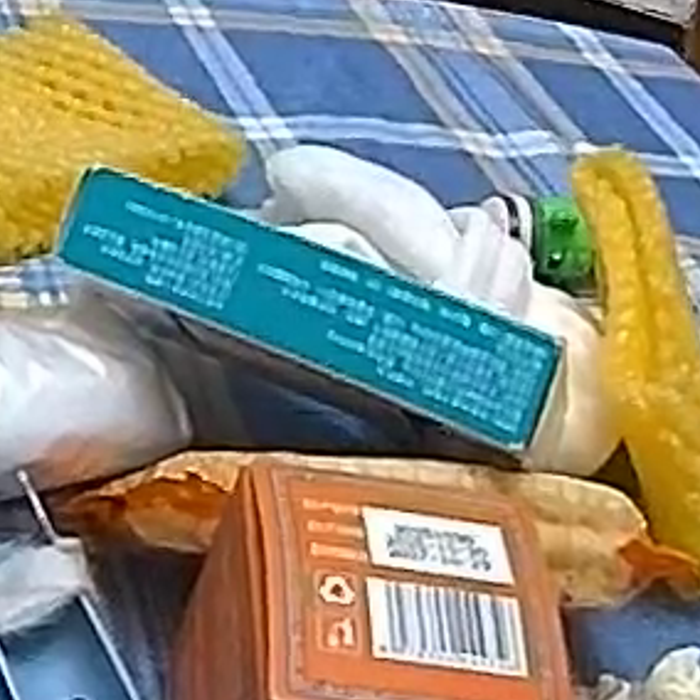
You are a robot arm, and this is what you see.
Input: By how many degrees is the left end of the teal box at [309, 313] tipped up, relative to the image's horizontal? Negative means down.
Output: 23
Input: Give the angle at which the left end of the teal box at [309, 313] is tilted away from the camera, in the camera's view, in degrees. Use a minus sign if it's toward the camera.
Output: 16
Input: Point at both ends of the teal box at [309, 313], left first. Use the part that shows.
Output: [66, 214] and [548, 418]
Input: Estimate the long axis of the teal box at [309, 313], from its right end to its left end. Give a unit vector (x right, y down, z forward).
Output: [-0.90, -0.37, 0.24]
